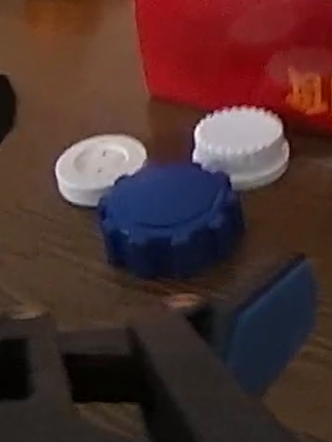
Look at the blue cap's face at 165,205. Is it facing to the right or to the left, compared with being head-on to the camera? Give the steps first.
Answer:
Normal (right, down, forward): (-0.16, -0.79, -0.59)
Result: to the left
